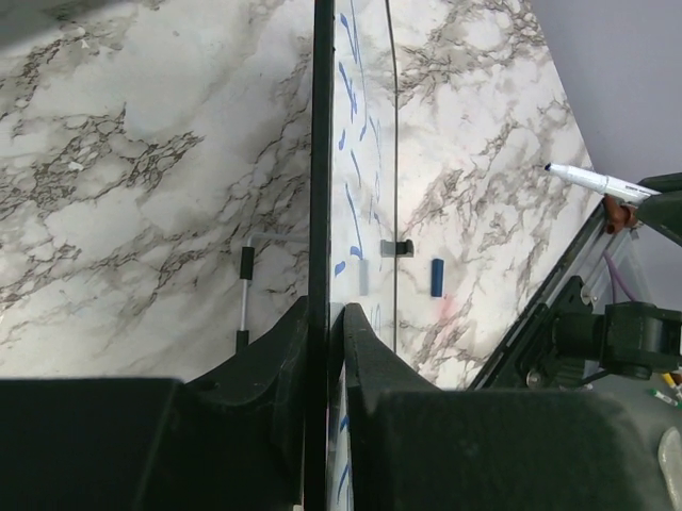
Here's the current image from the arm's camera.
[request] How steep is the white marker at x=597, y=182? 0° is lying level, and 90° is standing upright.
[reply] 35 deg.
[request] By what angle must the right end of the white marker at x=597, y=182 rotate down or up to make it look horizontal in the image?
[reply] Turn it up by 18 deg.
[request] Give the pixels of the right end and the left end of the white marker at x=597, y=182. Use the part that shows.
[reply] x=654, y=200 and x=545, y=165
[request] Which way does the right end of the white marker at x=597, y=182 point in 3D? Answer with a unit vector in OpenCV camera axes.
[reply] (0.94, 0.33, -0.09)
